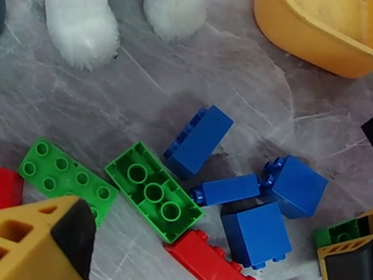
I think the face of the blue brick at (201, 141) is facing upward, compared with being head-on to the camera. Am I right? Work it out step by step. Normal (right, down, forward): x=0.25, y=-0.24, z=-0.94
Result: yes
